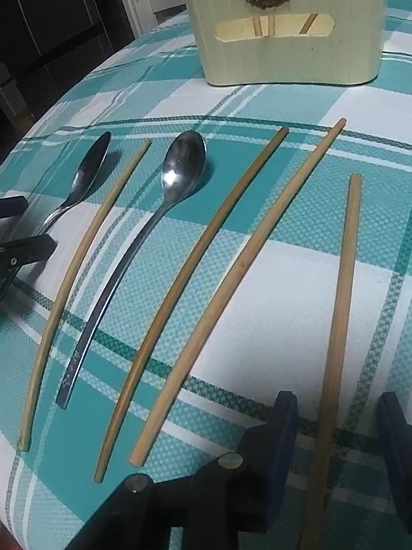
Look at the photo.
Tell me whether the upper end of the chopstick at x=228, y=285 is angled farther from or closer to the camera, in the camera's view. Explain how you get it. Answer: Ends: upper x=345, y=119; lower x=137, y=466
Axis, lower to upper (right, down, forward): (0.52, -0.82, 0.24)
Result: farther
